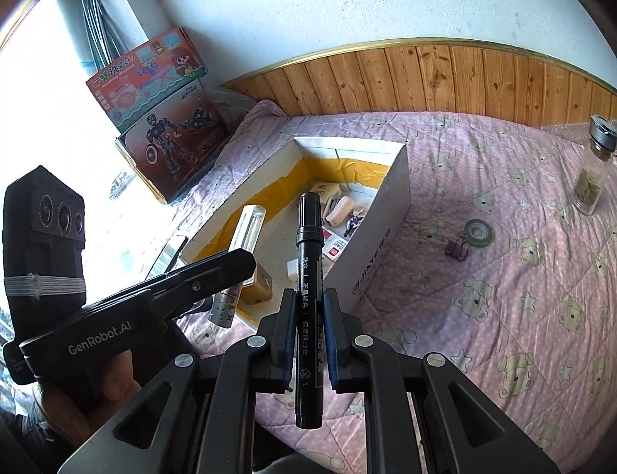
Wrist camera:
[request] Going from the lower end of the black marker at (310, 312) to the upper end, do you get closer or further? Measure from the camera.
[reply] further
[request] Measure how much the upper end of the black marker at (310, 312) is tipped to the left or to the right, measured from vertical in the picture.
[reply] 0 degrees
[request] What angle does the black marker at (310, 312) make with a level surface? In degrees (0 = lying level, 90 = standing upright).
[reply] 10 degrees
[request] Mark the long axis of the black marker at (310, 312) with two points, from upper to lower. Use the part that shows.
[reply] (311, 192) and (310, 429)
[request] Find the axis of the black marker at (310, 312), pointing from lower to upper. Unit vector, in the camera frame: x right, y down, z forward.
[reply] (0.01, -0.87, 0.50)
